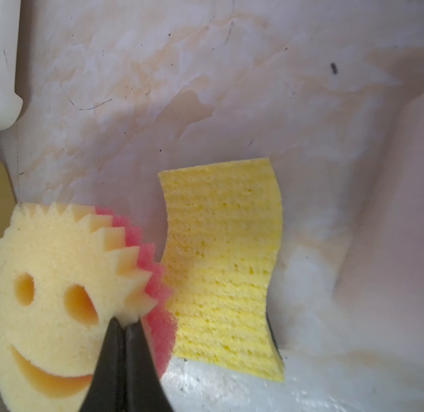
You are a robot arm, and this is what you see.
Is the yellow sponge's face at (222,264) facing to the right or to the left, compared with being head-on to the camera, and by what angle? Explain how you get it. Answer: Normal (right, down, forward): [-0.14, 0.00, -0.99]
Result: left by 6°
